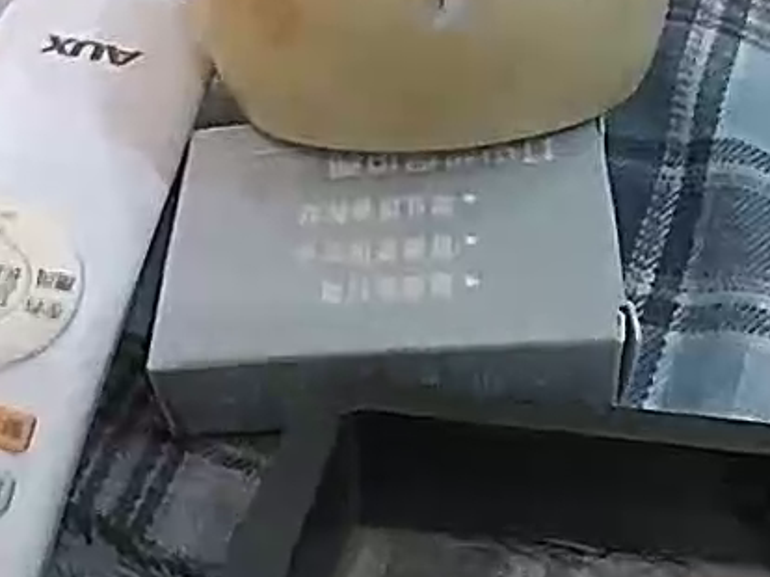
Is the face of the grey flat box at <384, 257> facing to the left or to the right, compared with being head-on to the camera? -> Left
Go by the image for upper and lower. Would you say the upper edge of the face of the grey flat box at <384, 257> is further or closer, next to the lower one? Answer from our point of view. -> Further
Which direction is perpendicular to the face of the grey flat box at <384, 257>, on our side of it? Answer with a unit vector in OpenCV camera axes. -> x=-0.14, y=-0.58, z=-0.80
